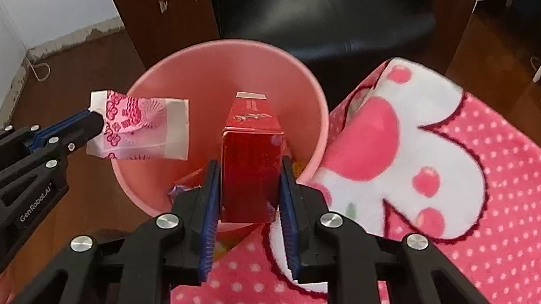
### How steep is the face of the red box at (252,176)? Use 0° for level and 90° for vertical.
47 degrees.

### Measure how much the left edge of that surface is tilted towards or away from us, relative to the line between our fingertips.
2 degrees towards.

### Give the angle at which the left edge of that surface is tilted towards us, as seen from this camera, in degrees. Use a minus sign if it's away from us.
4

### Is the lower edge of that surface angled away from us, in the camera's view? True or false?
True.

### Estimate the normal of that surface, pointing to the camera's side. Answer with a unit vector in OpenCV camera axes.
x=0.11, y=0.38, z=-0.92

